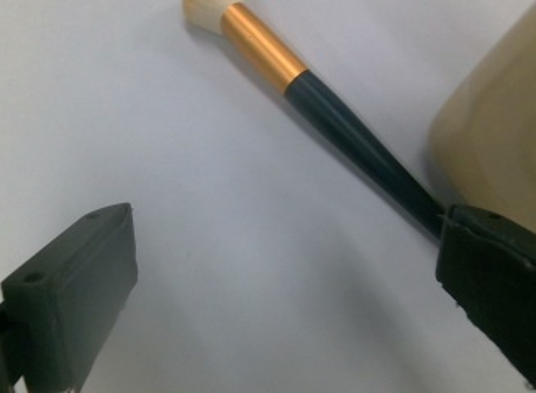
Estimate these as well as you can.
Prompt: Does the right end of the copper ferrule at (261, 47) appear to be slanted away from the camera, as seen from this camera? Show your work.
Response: Ends: right (296, 80); left (224, 13)
Axis, left to right (right, down, forward): (0.69, 0.71, -0.14)
Result: nope

